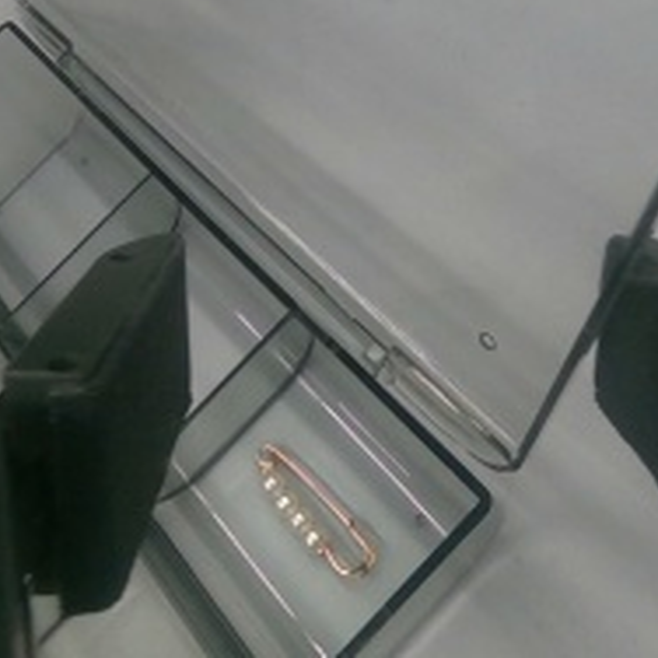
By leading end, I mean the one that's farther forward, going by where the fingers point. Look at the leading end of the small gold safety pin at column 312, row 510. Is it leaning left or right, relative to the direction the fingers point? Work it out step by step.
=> Ends: upper column 259, row 450; lower column 368, row 573
Axis, lower to upper (right, down, forward): (-0.67, -0.63, 0.40)
Fingers: (-0.02, -0.42, 0.91)
Result: Left.
